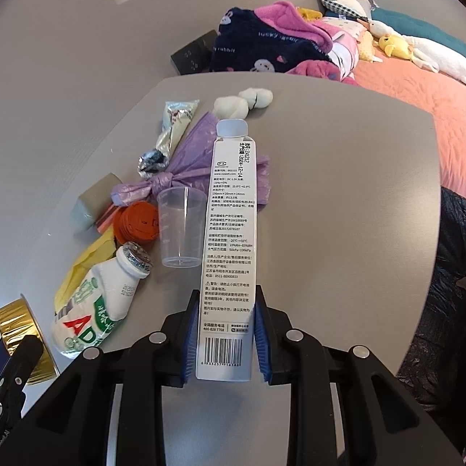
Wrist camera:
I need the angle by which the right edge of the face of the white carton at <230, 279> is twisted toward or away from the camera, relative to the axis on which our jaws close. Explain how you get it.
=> Normal (right, down, forward): [-0.01, -0.33, -0.94]
Line between the fingertips: [1.00, 0.00, 0.03]
Result: Toward by 2°
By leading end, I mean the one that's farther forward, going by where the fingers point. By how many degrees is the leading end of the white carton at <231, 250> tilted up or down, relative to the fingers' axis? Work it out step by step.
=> Ends: upper <236, 119>; lower <225, 380>
Axis, lower to upper (right, down, forward): [0.04, -0.94, 0.34]
Fingers: [-0.03, -0.23, 0.97]
Result: Up by 57°
